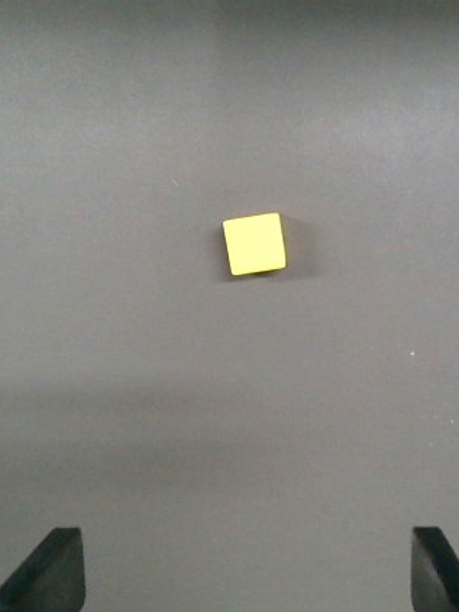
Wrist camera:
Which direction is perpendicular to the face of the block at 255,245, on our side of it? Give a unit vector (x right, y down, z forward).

[-0.09, 0.16, -0.98]

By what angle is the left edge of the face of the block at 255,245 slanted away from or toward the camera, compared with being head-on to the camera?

away by 2°

